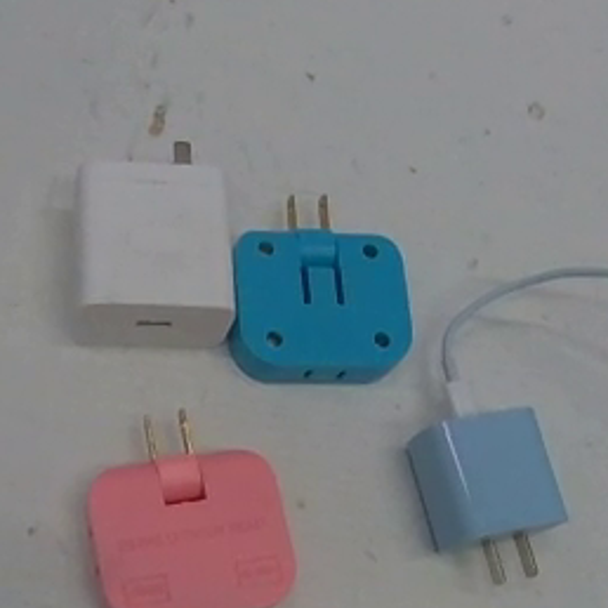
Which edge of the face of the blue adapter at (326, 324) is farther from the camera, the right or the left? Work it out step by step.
Normal (right, down, forward): [0.29, -0.46, -0.84]
Result: right

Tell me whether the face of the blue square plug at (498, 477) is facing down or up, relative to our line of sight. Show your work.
Normal (right, down, forward): [0.31, -0.48, -0.82]
Result: up

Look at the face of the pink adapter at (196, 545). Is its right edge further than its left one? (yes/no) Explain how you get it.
Normal (right, down, forward): [0.29, -0.47, -0.84]
Result: yes

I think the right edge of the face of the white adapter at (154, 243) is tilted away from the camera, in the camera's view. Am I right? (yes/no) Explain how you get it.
Normal (right, down, forward): [0.30, -0.46, -0.83]
Result: yes

